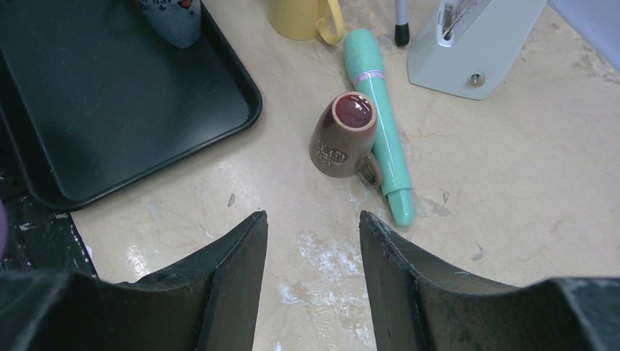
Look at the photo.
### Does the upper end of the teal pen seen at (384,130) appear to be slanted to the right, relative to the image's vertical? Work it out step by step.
Ends: upper (357,29); lower (409,225)
Result: No

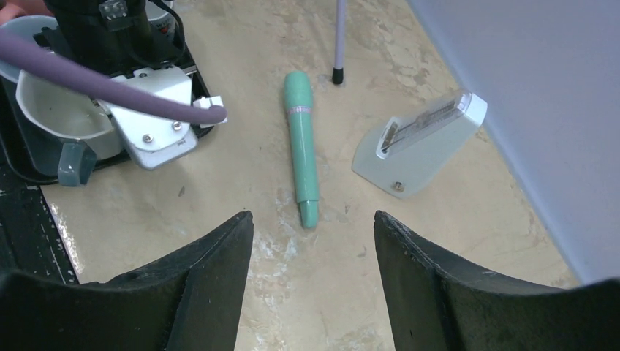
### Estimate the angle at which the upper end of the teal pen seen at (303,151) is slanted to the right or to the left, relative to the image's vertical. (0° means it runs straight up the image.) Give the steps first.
Ends: upper (297,71); lower (309,228)
Result: 4° left

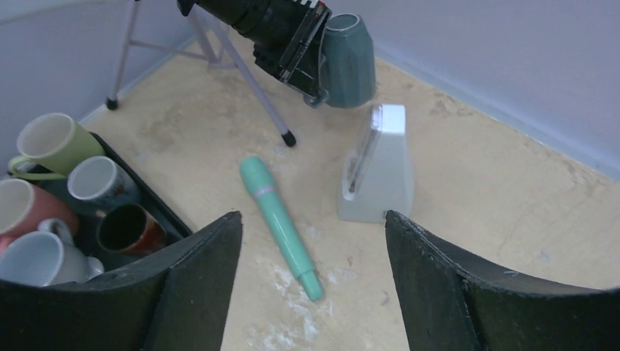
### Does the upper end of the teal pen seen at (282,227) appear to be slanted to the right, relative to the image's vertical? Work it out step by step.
Ends: upper (247,158); lower (318,299)
Result: No

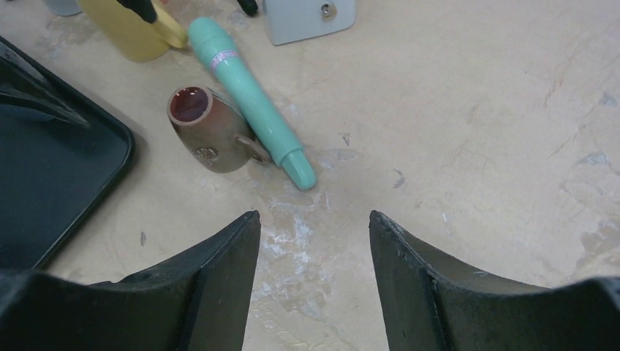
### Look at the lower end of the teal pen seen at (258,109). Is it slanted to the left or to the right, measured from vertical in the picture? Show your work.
Ends: lower (311,187); upper (196,19)
Result: Right

